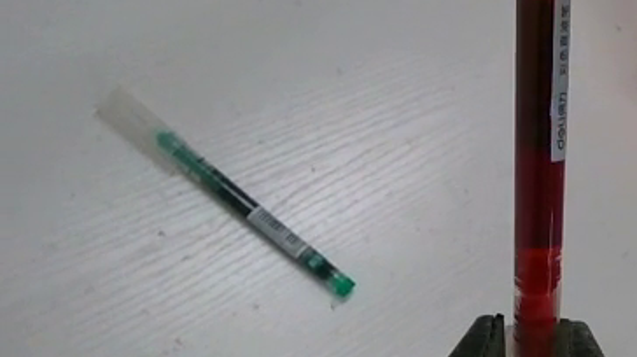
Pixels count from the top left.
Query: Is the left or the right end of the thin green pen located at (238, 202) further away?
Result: the left end
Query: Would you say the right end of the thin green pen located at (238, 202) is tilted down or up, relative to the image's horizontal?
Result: down
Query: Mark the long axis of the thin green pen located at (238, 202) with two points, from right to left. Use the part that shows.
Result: (351, 291) and (107, 98)
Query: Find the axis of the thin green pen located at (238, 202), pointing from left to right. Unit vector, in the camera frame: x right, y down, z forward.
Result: [0.75, 0.63, -0.22]
